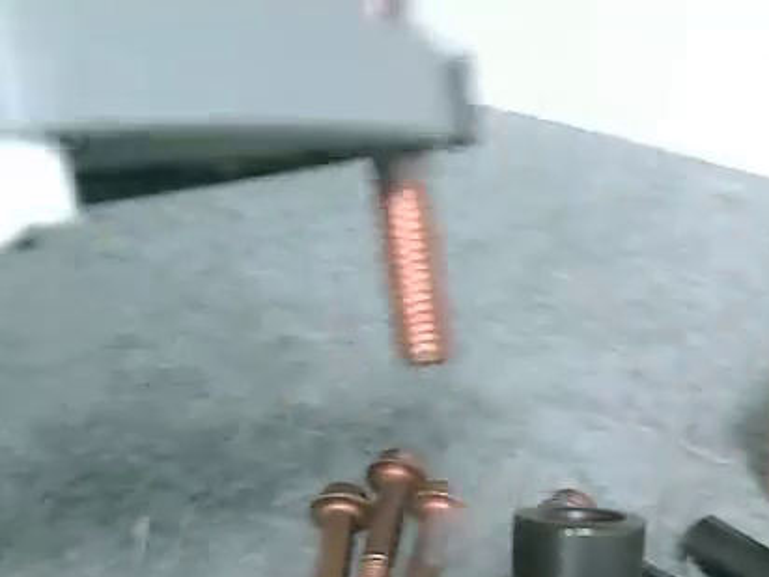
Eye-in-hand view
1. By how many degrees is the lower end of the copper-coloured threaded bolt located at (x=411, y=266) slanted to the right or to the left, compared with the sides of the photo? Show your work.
Ends: lower (x=424, y=364); upper (x=397, y=162)
Result: 8° to the right
